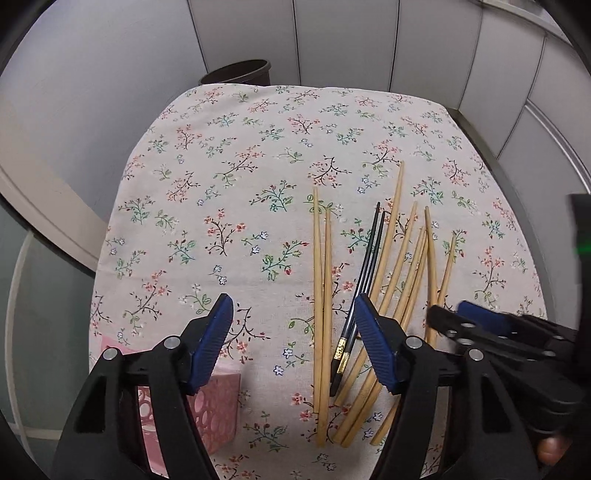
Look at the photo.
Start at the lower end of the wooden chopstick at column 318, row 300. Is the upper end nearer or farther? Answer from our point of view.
Farther
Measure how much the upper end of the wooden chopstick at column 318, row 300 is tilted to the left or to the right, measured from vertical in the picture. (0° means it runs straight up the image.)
0 degrees
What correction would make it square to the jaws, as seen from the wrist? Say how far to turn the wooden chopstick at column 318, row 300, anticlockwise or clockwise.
Turn it 2 degrees anticlockwise
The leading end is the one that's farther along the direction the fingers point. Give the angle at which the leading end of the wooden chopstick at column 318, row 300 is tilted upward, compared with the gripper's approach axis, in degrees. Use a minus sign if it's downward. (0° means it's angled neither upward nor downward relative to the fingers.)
46
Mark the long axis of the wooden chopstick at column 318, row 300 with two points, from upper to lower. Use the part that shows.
column 315, row 186 and column 316, row 412
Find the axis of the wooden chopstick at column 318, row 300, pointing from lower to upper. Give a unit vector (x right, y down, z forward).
(0.03, -0.88, 0.48)
